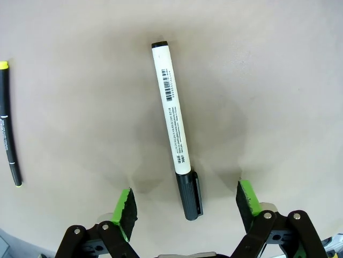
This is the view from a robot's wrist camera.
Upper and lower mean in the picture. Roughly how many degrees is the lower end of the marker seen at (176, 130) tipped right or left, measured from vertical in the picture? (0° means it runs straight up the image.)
11° right
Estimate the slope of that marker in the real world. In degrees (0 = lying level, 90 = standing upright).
3°
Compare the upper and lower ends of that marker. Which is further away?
the lower end
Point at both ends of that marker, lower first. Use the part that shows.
(193, 219) and (158, 42)
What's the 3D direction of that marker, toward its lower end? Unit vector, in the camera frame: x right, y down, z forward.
x=0.19, y=0.92, z=0.33
